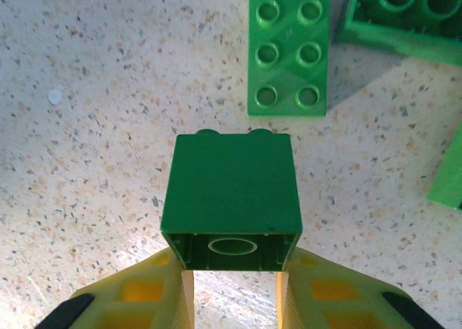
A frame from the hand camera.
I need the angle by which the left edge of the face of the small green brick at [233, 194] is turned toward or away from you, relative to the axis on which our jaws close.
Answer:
0 degrees
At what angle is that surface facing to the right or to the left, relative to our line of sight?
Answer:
1 degree left
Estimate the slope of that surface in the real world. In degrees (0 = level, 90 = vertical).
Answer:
41 degrees
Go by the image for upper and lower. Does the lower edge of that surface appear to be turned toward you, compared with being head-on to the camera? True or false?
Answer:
true
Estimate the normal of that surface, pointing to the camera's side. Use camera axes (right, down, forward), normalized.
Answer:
[-0.03, -0.59, -0.81]
